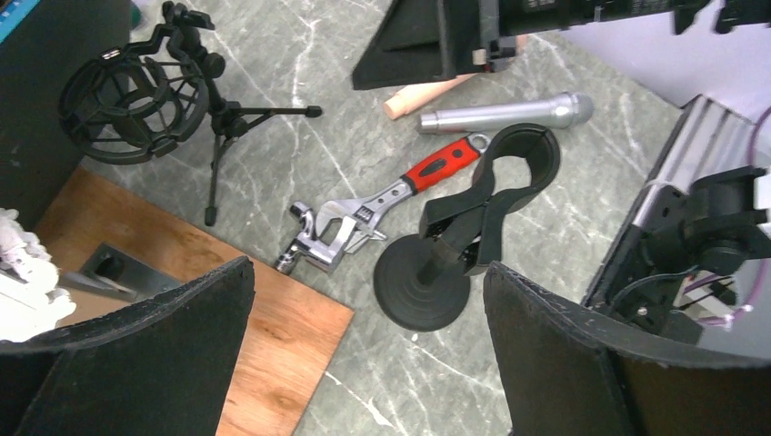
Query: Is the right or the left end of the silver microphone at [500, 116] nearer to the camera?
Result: The left end
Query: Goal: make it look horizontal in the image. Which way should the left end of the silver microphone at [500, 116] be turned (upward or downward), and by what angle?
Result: Turn it 6 degrees upward
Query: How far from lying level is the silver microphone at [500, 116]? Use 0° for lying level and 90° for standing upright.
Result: 3 degrees
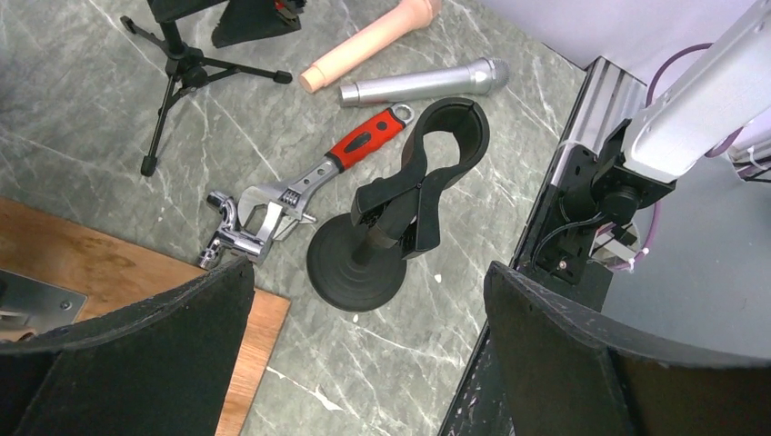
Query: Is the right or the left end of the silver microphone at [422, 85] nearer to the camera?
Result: The left end
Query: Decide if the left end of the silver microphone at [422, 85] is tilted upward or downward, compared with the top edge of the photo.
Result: Downward
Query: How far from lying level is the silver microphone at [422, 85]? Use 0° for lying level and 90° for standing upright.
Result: 4 degrees
